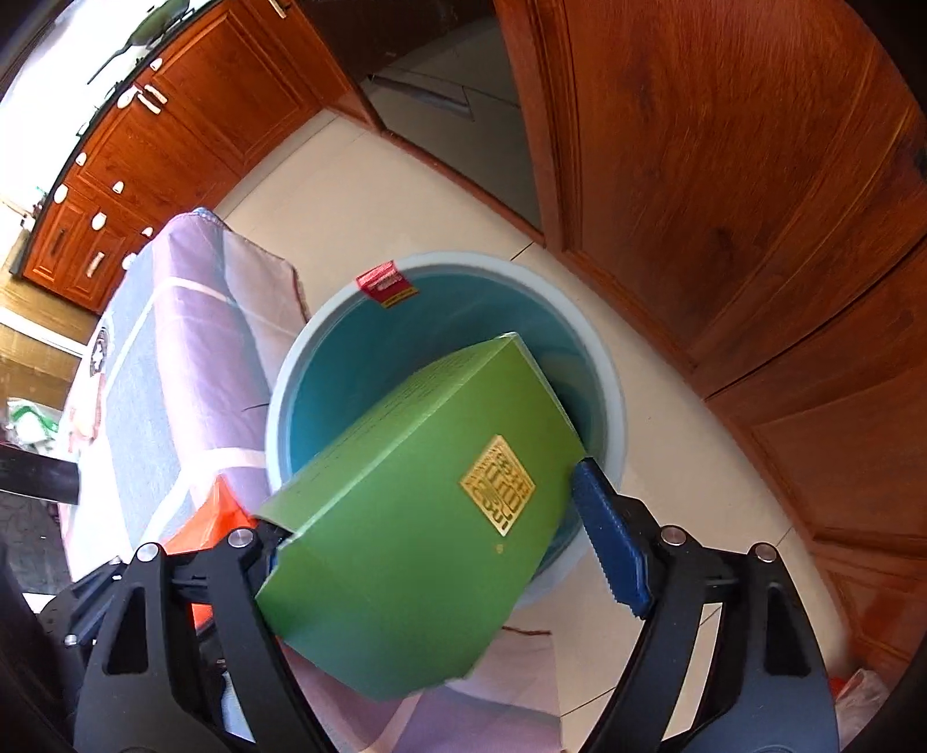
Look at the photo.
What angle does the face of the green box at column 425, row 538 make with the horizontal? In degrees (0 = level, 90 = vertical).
53 degrees

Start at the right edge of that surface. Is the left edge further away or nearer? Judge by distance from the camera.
nearer

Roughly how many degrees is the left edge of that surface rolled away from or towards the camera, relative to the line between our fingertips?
37 degrees towards the camera

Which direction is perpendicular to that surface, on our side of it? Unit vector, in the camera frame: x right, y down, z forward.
x=0.62, y=-0.23, z=-0.75

